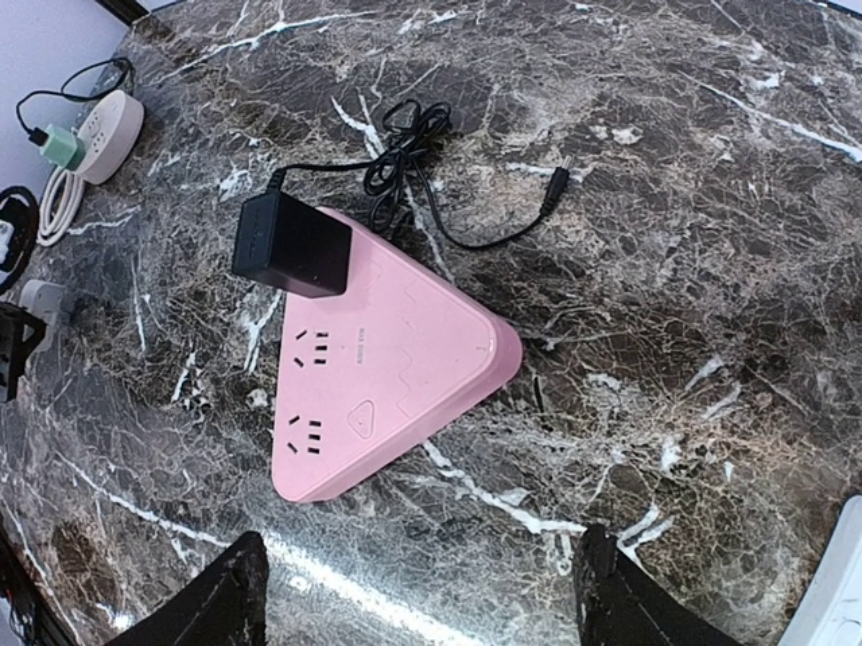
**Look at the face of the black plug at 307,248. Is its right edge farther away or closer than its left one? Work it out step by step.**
Normal (right, down, forward): x=0.87, y=0.01, z=-0.49
Result: farther away

